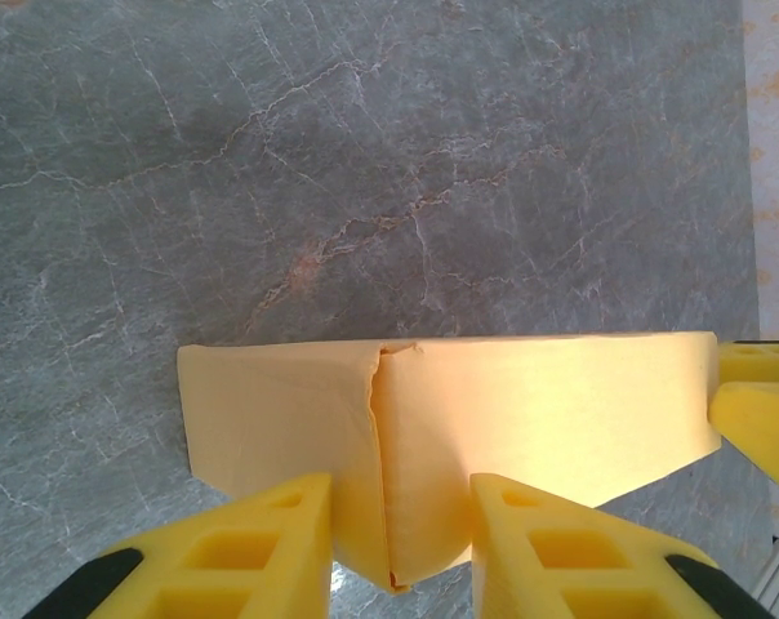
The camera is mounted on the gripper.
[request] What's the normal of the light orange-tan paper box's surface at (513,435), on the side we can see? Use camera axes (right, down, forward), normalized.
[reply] (0.63, -0.05, -0.78)
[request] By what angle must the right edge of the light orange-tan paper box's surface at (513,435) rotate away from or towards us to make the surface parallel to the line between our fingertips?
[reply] turn it towards us by 41°
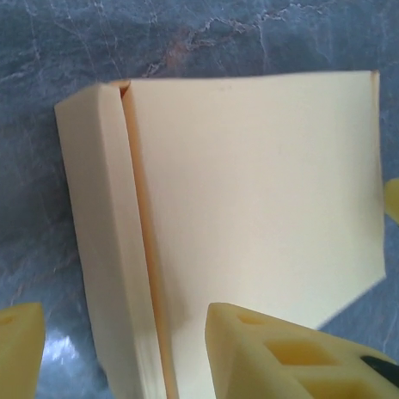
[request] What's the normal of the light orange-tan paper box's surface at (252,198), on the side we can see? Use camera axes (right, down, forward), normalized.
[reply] (0.70, 0.04, -0.71)
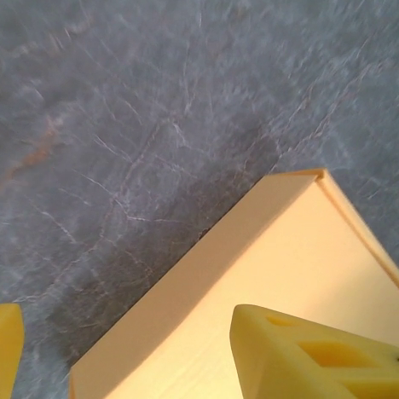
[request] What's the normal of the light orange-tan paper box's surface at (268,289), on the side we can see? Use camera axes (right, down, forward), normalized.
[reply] (0.41, -0.01, -0.91)
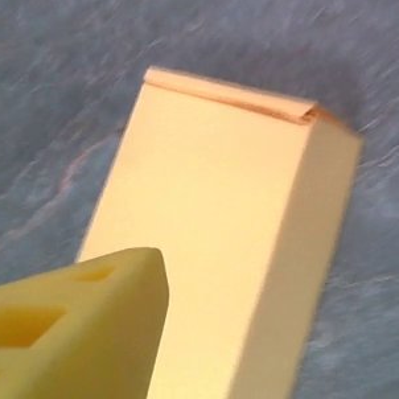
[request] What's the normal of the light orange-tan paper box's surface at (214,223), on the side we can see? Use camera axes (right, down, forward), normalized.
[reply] (-0.63, -0.12, -0.77)
